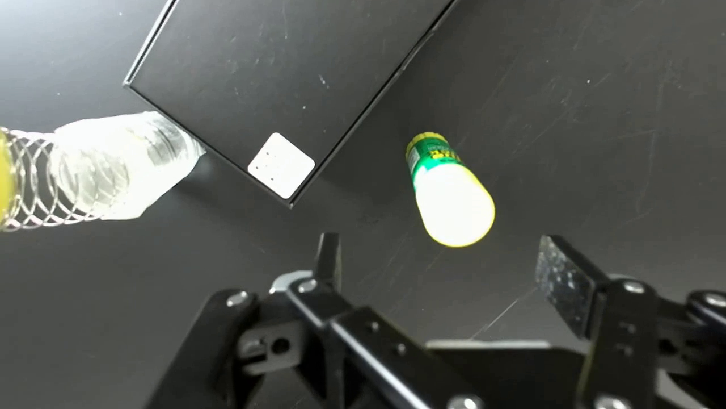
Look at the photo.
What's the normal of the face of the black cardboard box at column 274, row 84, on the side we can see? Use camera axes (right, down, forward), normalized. x=-0.03, y=0.35, z=-0.94
